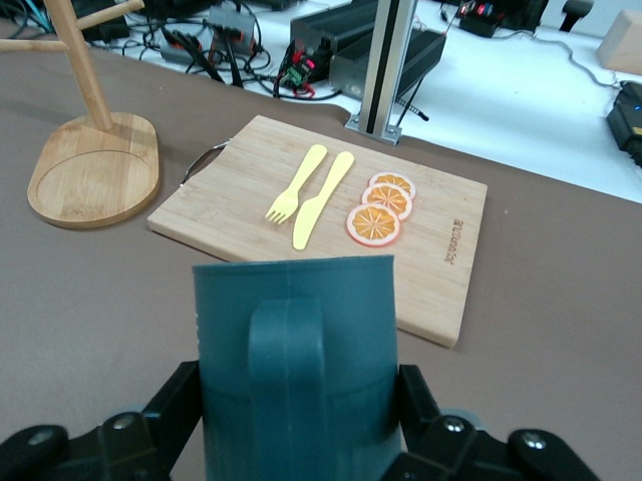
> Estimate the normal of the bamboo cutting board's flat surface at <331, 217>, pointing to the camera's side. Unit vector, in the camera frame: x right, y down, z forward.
x=0.08, y=-0.67, z=-0.74
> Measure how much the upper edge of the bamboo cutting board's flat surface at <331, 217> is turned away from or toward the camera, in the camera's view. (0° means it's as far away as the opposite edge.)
away by 45 degrees
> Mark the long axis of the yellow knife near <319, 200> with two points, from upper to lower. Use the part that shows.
<349, 153> and <290, 246>
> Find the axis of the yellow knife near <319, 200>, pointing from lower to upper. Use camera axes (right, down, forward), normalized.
x=0.38, y=-0.67, z=0.63
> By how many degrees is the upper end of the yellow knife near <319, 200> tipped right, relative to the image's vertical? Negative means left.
33
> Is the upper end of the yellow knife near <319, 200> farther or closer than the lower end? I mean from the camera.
farther
